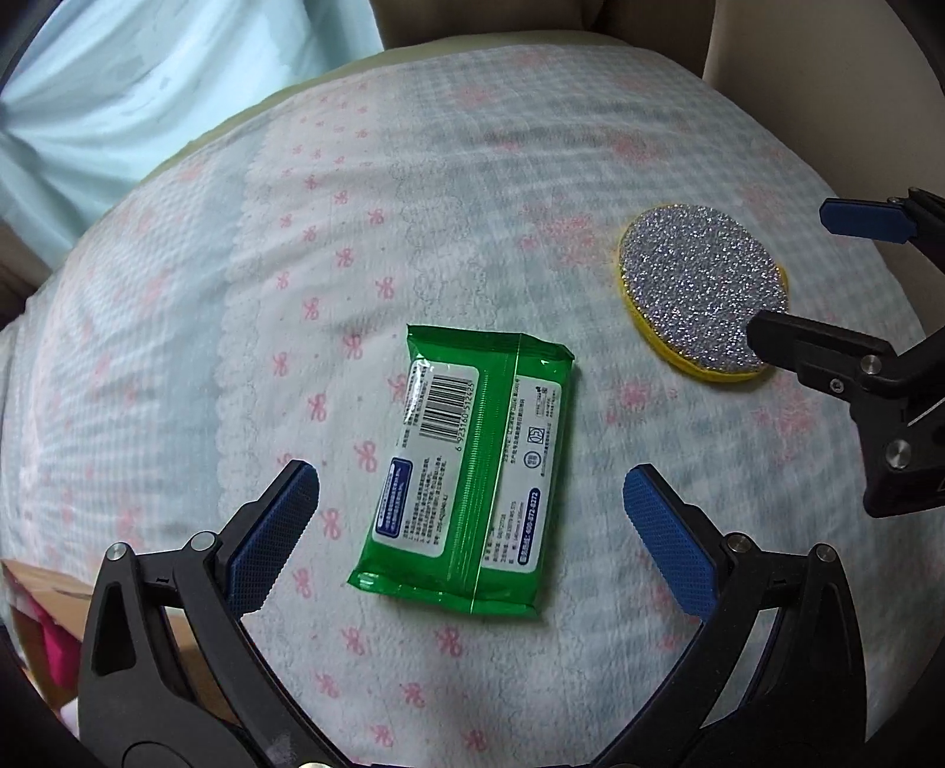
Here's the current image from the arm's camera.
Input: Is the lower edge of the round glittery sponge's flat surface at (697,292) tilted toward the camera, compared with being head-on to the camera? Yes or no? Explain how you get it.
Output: Normal (right, down, forward): (-0.16, -0.27, -0.95)
Result: yes
